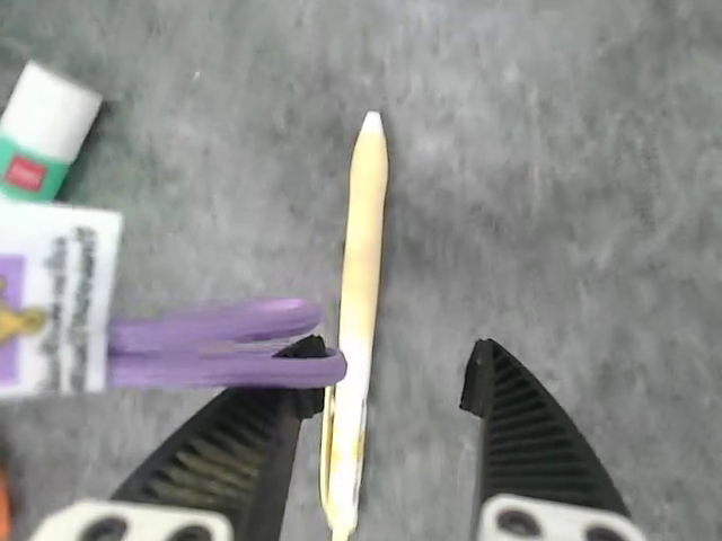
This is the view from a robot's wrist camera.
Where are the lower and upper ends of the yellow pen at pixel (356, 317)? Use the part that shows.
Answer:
(334, 540) and (375, 112)
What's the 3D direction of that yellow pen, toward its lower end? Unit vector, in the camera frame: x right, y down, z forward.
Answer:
x=-0.09, y=0.98, z=0.17
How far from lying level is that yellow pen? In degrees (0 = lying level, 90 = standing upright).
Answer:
2 degrees
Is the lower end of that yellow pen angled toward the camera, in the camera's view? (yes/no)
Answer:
no
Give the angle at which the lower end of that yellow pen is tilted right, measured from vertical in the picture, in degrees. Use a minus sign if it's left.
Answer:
-5
